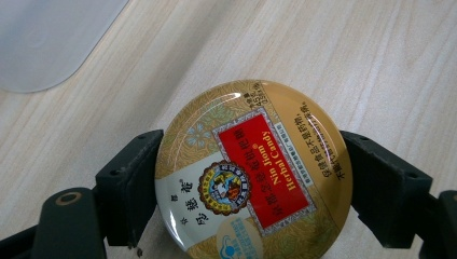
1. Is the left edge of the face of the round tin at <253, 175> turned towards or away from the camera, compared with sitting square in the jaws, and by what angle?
1° towards
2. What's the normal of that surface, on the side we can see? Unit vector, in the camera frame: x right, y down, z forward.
x=0.03, y=-0.19, z=-0.98
